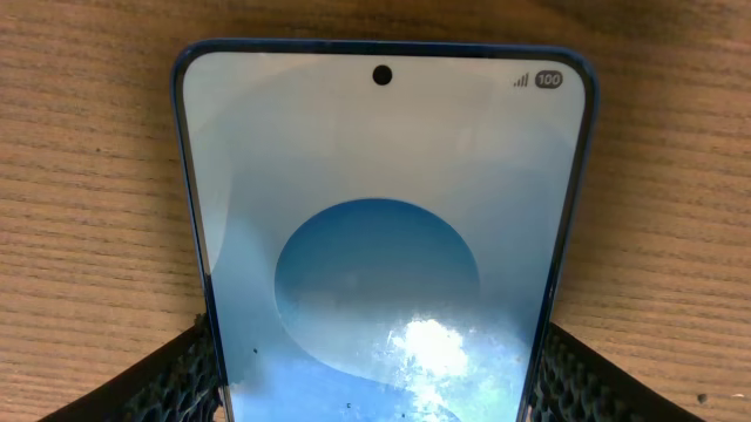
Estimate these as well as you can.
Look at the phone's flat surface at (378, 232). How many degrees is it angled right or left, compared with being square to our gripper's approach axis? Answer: 2° left
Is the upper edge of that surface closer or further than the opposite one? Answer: Closer
